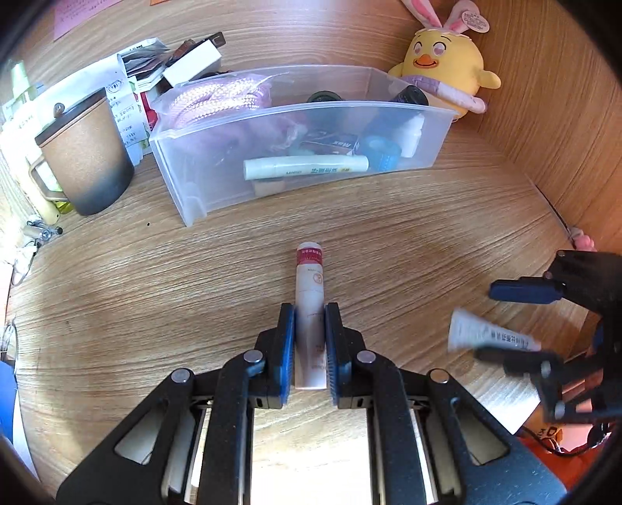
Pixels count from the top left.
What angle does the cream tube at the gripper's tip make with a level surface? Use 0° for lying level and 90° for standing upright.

4 deg

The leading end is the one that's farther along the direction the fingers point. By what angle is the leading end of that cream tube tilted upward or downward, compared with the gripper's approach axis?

43 deg upward

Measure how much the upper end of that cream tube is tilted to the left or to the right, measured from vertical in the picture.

1 deg to the left

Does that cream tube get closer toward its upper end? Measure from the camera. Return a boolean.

false

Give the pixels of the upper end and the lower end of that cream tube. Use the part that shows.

(308, 242) and (310, 389)

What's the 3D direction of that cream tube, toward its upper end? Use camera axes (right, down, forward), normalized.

(-0.01, -0.85, 0.52)

